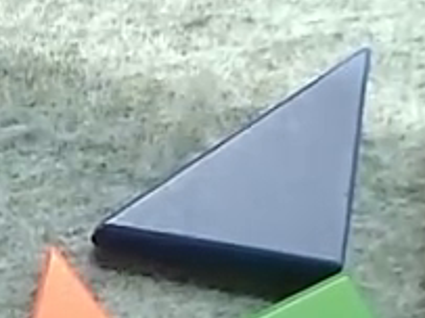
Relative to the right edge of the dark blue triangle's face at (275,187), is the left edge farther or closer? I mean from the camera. Closer.
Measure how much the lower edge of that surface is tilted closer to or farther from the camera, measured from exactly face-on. 26° closer.
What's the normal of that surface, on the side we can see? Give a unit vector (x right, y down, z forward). (0.20, -0.46, -0.87)
